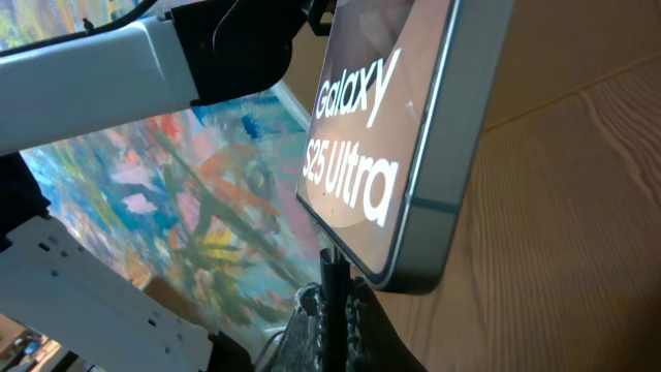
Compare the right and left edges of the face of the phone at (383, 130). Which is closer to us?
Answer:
Right
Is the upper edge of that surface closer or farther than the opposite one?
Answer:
Farther
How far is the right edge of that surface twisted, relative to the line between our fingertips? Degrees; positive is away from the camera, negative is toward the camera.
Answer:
-70
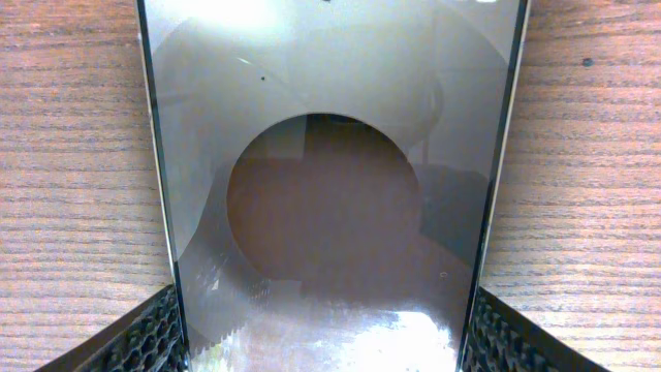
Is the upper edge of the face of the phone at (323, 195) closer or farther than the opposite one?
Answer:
Closer
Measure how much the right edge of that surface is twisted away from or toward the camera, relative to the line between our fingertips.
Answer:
0°
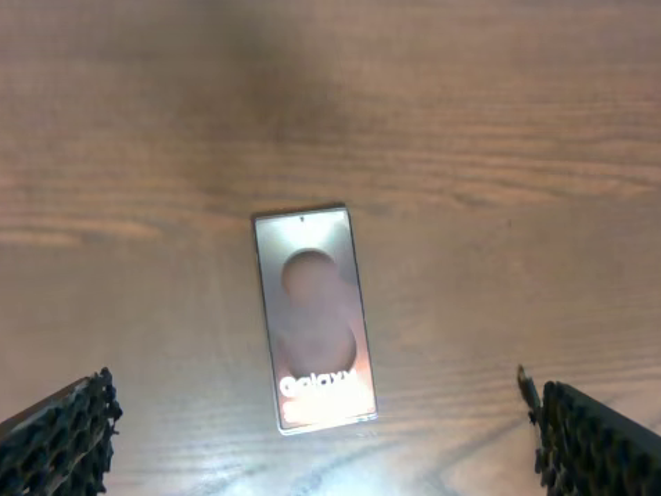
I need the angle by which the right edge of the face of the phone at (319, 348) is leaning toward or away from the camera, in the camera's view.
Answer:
6° away
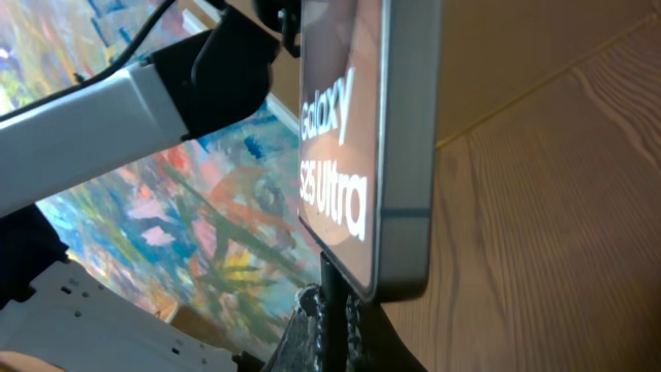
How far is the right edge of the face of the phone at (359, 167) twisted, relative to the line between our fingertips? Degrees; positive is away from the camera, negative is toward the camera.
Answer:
-77
